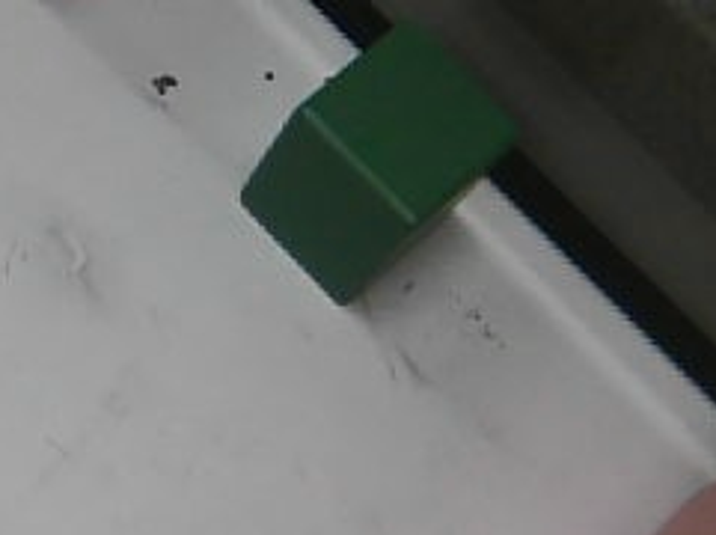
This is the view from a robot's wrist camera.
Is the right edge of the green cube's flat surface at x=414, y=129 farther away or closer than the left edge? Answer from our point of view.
farther away
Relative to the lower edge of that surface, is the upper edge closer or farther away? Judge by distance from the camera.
farther away
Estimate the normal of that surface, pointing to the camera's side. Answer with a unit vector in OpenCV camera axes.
x=0.36, y=-0.42, z=-0.83
